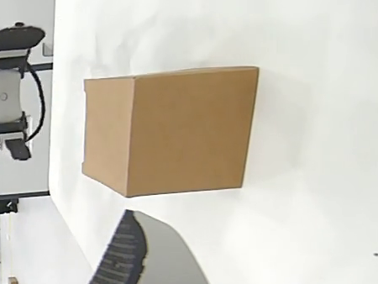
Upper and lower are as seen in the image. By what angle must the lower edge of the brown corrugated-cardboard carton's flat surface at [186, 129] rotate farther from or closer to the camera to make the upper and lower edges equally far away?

Turn it 9° closer to the camera.

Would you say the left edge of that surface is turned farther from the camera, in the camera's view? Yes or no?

No.

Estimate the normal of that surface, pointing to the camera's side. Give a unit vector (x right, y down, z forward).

(0.43, 0.16, -0.89)

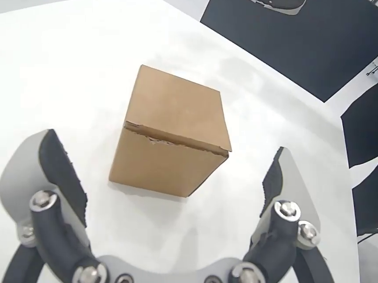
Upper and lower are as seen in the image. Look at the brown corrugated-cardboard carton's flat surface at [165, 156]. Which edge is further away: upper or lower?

The lower edge.

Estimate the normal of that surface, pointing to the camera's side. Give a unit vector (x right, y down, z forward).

(0.01, 0.76, -0.65)

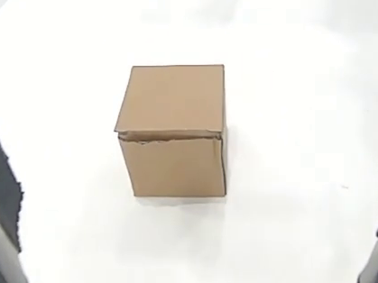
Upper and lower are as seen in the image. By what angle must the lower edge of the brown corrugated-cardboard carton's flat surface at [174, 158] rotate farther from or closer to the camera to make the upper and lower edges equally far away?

Turn it 52° closer to the camera.

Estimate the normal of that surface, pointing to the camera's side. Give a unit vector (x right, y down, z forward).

(-0.03, 0.76, -0.65)

